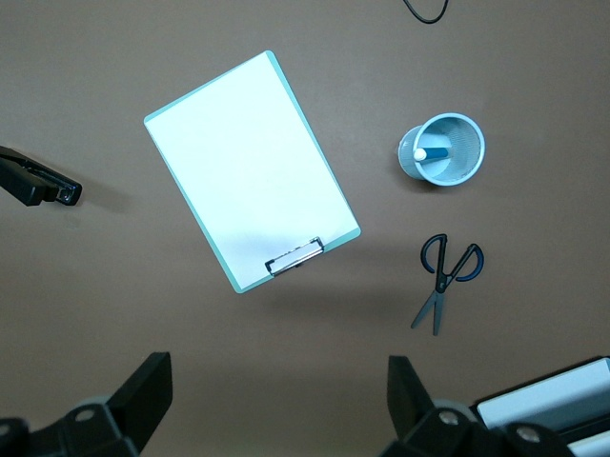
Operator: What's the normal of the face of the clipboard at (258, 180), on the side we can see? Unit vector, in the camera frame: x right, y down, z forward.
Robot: (-0.04, 0.13, -0.99)
